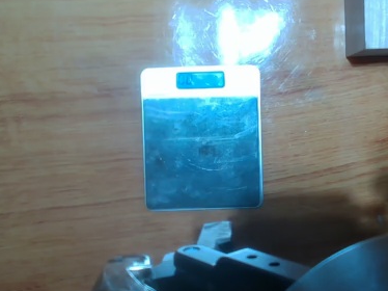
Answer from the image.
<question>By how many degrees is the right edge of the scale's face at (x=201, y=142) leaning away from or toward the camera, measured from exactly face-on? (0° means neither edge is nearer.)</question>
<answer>Toward the camera by 2 deg</answer>
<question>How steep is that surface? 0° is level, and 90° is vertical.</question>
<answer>2 deg</answer>
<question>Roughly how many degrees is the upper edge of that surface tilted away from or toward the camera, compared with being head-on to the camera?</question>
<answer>Toward the camera by 4 deg</answer>
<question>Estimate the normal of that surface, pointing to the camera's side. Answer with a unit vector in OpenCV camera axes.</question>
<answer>[-0.06, 0.07, -1.00]</answer>
